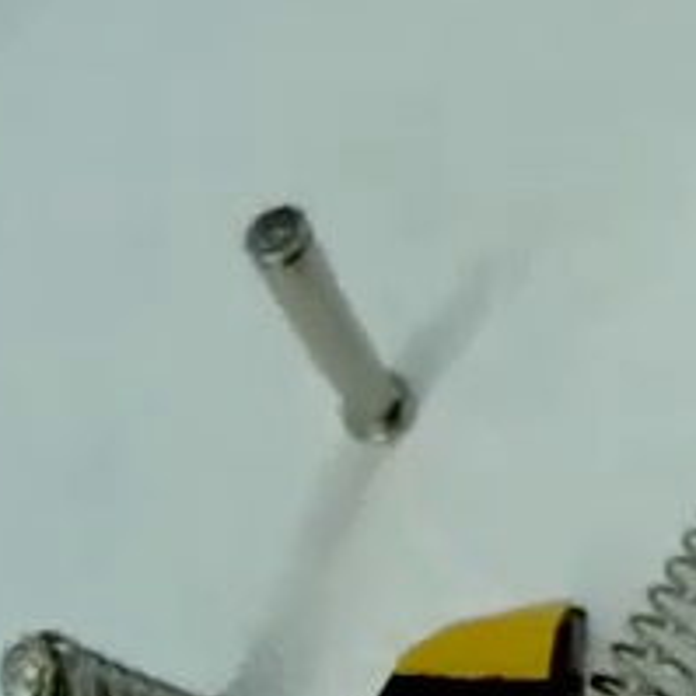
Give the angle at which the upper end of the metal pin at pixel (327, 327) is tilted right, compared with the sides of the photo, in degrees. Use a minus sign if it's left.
-30
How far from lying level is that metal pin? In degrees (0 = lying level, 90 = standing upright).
89 deg
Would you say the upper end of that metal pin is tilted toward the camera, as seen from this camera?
yes
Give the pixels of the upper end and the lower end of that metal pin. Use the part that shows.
(265, 212) and (396, 438)
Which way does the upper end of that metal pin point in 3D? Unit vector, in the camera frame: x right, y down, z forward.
(-0.34, -0.56, -0.76)
